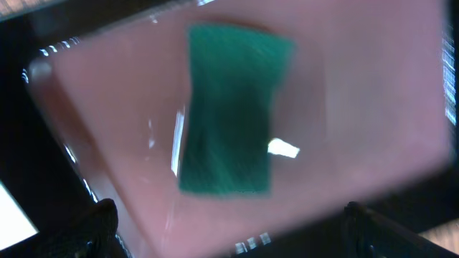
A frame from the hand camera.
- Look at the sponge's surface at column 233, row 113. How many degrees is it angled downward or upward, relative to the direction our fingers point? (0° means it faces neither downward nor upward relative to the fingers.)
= 11 deg up
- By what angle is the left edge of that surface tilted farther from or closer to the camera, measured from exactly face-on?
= 8 deg closer
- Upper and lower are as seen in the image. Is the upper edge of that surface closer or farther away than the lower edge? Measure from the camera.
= closer
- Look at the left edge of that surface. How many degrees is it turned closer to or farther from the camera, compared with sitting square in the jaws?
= 7 deg closer
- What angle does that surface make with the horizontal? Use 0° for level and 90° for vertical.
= 0 deg
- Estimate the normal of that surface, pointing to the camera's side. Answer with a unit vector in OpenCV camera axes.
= x=0.12, y=0.26, z=-0.96
